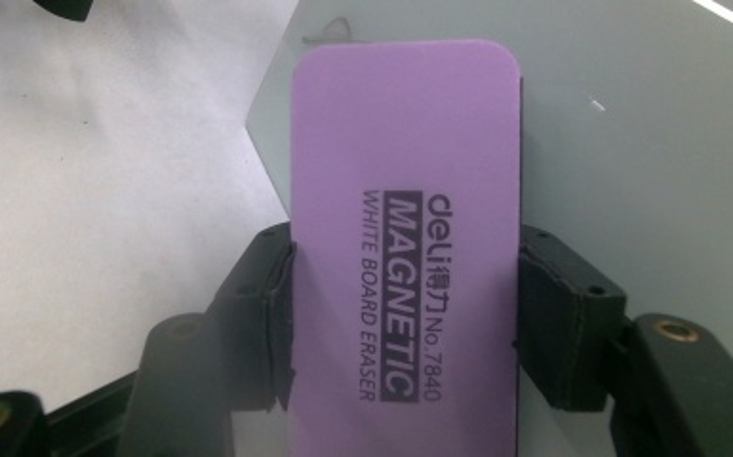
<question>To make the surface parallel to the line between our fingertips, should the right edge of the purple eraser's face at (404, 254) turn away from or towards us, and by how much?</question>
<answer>turn it 8 degrees away from us</answer>
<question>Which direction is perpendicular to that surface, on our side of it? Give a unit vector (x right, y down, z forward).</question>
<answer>[-0.12, 0.03, -0.99]</answer>
